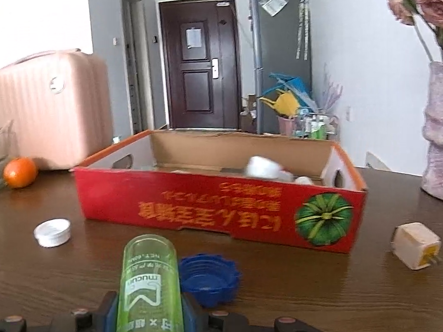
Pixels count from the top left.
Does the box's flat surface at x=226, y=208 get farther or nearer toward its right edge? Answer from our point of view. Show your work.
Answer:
Normal (right, down, forward): [-0.20, 0.34, -0.92]
Result: Nearer.
